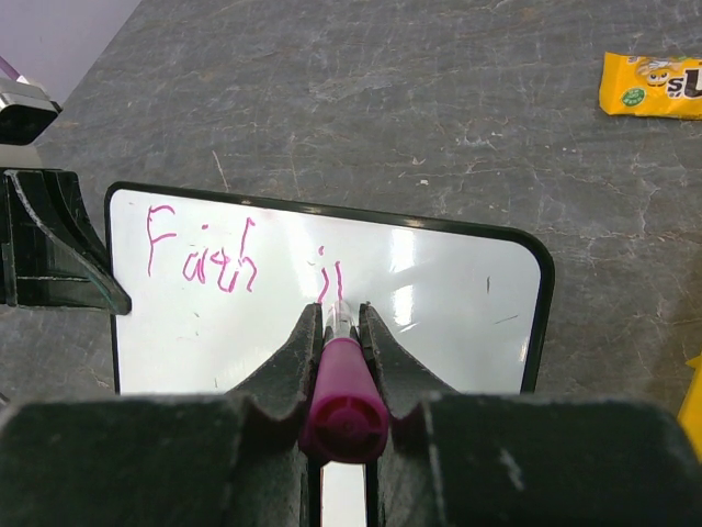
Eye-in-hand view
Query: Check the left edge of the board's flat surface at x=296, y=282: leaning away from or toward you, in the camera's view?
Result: Away
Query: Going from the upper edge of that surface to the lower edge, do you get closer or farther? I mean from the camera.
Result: Farther
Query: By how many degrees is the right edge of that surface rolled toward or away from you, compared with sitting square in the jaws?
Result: Toward by 28°
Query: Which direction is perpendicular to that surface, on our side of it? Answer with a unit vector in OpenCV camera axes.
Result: x=-0.46, y=0.16, z=-0.87
